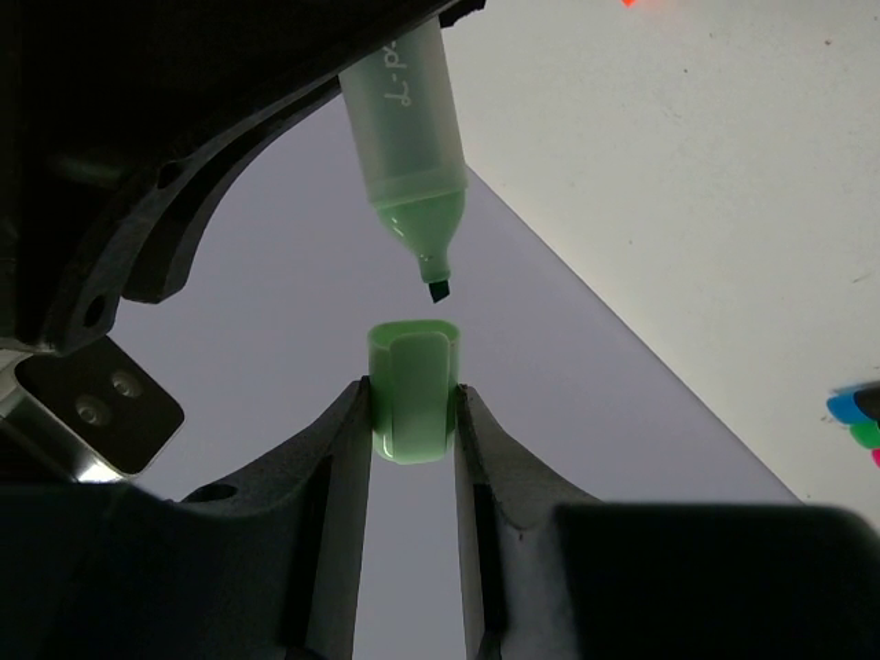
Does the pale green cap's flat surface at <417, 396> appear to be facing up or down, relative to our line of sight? Down
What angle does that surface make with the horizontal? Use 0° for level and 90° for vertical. 70°
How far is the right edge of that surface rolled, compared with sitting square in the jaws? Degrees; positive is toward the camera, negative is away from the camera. -8
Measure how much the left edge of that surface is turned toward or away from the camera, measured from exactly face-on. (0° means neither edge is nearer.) 6° toward
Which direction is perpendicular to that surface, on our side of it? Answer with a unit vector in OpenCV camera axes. x=0.12, y=0.41, z=-0.90
